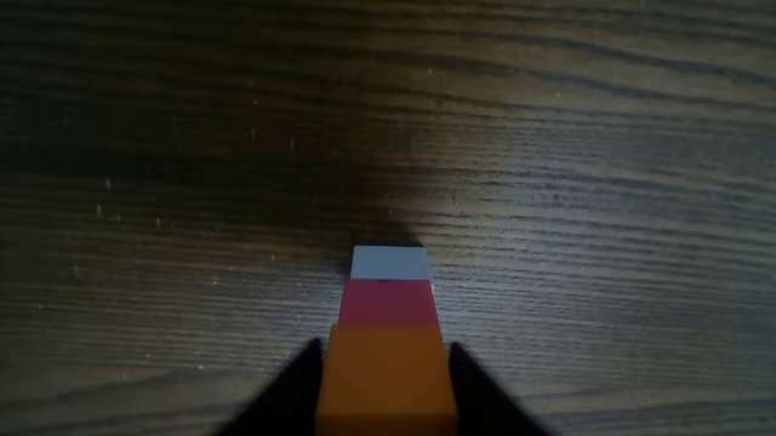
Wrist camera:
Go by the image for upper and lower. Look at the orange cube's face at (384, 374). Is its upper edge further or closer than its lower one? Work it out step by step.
Normal (right, down, forward): (0.05, -0.91, -0.42)
Result: further
